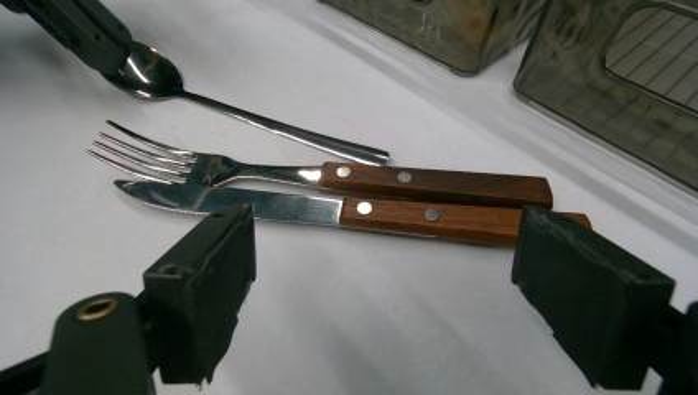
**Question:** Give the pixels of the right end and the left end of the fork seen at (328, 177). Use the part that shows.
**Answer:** (553, 195) and (87, 158)

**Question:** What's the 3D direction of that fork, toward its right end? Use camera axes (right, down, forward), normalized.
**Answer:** (0.98, 0.09, -0.19)

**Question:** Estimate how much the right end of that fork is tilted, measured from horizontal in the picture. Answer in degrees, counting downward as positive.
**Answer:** 4

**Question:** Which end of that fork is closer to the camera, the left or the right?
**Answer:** The right end.

